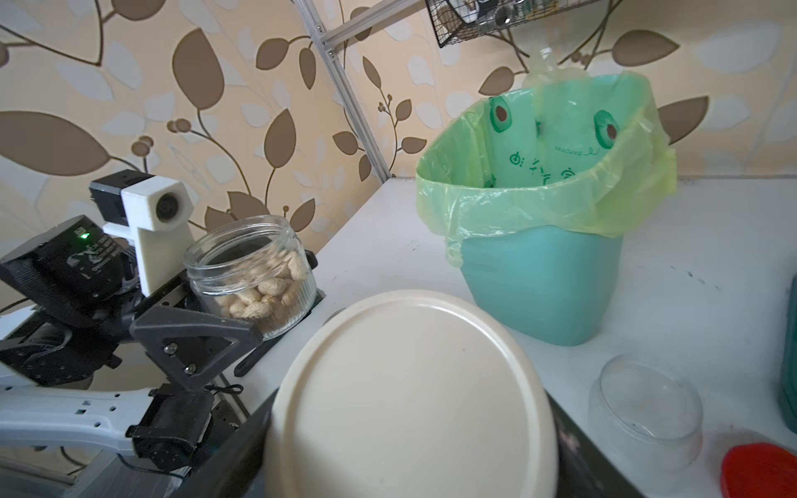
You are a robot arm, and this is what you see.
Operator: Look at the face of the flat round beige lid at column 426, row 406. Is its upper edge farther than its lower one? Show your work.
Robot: Normal (right, down, forward): x=-0.17, y=-0.68, z=-0.72
Result: Yes.
